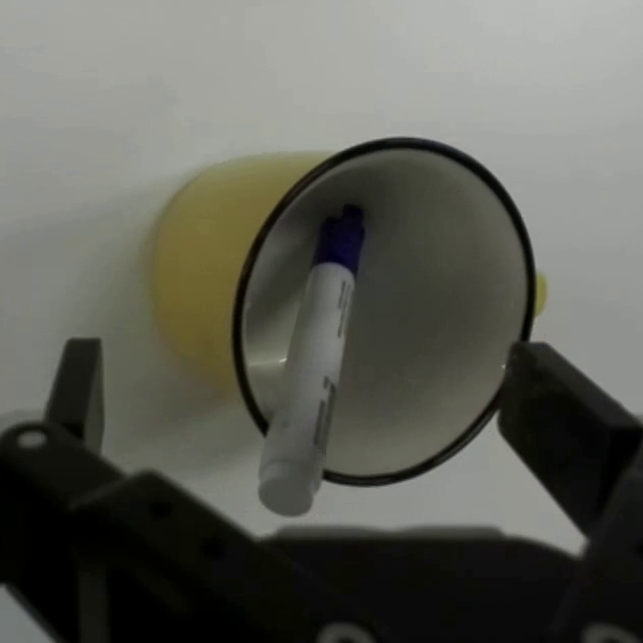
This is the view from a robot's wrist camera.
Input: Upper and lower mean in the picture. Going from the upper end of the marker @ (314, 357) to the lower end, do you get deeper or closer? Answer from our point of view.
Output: Closer
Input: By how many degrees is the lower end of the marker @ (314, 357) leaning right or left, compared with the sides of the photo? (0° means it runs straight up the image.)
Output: Left by 12 deg
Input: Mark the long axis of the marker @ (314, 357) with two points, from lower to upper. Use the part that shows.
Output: (280, 514) and (347, 205)
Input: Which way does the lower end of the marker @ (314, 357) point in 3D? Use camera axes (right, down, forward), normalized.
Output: [-0.13, 0.61, -0.78]
